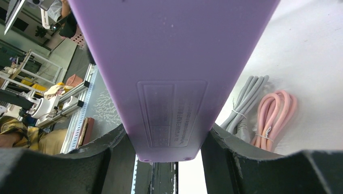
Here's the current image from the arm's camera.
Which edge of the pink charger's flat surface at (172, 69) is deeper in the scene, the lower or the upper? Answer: The lower edge.
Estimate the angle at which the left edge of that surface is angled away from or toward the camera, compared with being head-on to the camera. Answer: Toward the camera by 4 degrees.
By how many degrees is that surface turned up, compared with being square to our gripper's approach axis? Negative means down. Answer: -1
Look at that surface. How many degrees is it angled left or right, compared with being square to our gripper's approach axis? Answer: Right by 2 degrees.
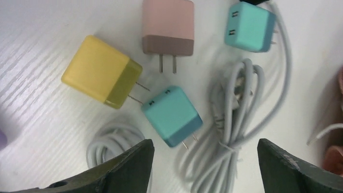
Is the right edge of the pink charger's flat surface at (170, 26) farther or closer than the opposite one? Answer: Farther.
